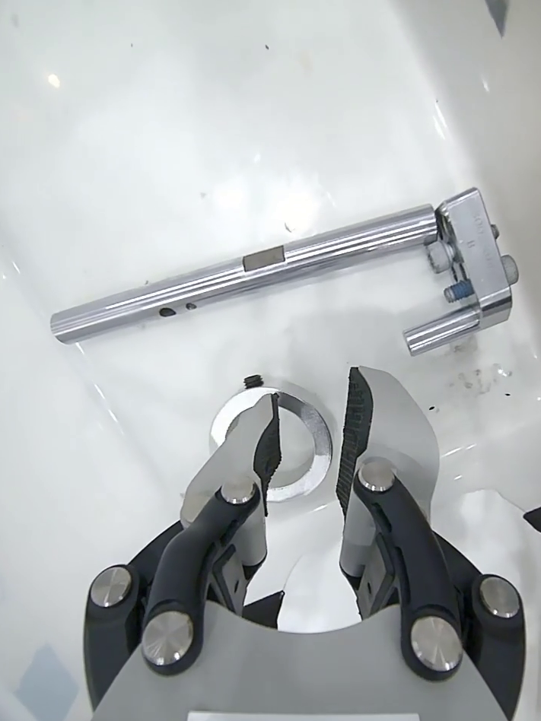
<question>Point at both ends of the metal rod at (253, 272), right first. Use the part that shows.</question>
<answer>(436, 223) and (52, 331)</answer>
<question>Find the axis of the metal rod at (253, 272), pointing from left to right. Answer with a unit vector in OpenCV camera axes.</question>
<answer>(0.92, -0.22, -0.32)</answer>
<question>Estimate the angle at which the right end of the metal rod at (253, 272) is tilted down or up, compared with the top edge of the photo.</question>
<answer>Up by 16 degrees</answer>
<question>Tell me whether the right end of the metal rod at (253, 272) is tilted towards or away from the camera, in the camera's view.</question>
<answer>Towards</answer>
